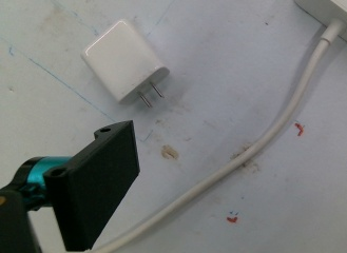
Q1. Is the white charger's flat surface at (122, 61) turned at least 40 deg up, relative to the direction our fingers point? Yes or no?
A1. no

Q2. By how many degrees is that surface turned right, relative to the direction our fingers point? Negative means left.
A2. -2

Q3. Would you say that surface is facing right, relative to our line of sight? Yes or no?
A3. no

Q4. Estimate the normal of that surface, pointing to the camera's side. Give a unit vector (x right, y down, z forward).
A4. x=-0.25, y=0.00, z=-0.97

